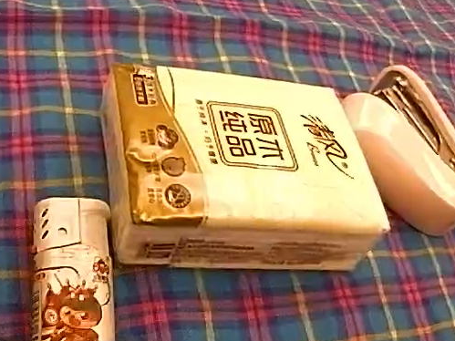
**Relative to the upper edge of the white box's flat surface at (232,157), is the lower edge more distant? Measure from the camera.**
No.

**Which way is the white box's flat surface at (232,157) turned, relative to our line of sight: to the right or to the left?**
To the right.

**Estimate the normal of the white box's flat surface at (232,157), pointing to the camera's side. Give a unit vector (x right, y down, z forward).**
x=0.36, y=-0.57, z=-0.74

